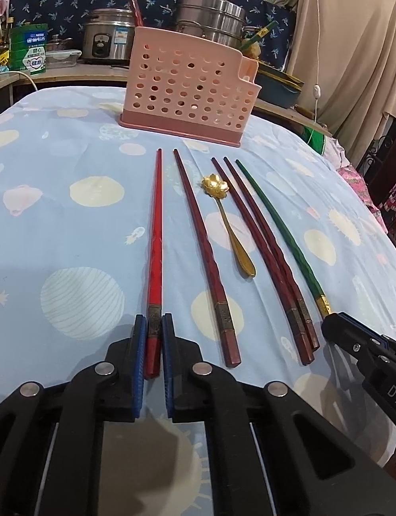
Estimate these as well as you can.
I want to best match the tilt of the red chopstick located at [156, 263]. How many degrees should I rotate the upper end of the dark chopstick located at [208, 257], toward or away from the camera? turn it 4° away from the camera
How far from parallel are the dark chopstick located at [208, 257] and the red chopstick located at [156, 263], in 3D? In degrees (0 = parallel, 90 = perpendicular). 7°
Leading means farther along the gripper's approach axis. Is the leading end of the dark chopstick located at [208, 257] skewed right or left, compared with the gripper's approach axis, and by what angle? 5° left
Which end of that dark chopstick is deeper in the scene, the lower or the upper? upper
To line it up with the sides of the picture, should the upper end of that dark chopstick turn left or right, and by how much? turn it 15° right
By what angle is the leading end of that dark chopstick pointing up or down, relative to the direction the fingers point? 36° up
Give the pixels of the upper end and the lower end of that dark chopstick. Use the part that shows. [174, 149] and [234, 367]
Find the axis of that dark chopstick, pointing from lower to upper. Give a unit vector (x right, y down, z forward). x=-0.19, y=-0.78, z=0.60
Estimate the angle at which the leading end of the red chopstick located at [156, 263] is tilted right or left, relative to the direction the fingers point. 2° right
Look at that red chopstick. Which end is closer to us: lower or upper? lower
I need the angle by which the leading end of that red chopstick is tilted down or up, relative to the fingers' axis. 34° up
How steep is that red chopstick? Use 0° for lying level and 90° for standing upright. 2°
